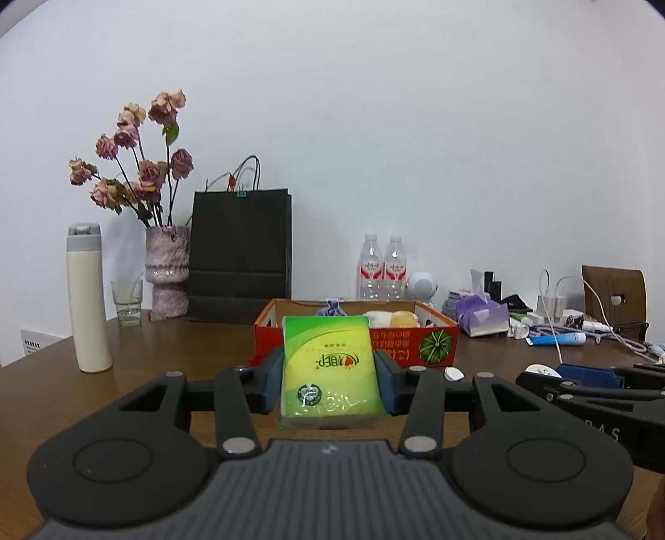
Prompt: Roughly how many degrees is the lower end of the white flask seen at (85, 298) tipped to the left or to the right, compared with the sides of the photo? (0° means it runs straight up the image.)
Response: to the right by 4°

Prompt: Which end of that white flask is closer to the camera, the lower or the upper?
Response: the upper end

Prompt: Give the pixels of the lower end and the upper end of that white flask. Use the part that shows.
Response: (95, 372) and (84, 223)

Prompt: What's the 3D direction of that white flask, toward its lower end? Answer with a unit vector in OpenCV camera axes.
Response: [-0.05, 1.00, 0.08]

